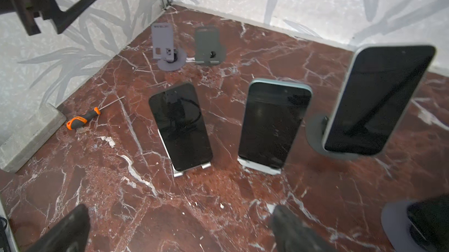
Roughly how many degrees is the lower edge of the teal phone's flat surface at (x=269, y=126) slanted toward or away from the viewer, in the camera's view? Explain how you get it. Normal (right, down, forward): (-0.25, 0.65, -0.72)
Result: 41° away from the viewer
